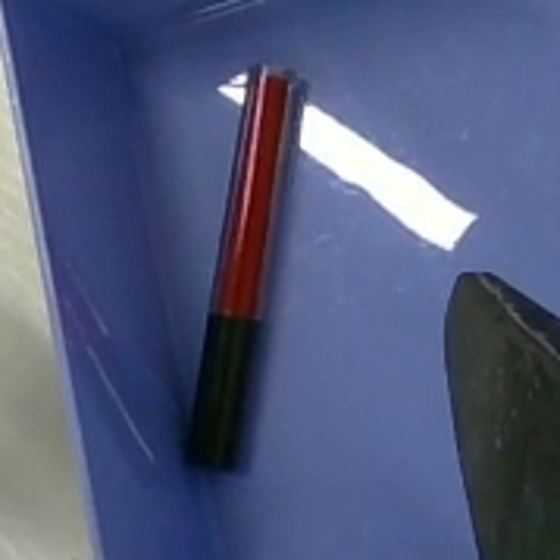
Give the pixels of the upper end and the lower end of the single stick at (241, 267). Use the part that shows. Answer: (273, 70) and (208, 469)
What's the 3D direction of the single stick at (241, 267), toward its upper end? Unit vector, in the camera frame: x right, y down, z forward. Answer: (0.16, -0.98, 0.08)
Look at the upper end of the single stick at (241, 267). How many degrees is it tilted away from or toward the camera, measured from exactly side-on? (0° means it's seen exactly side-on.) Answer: Away from the camera by 5 degrees.
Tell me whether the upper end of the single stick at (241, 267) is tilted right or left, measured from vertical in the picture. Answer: Right.
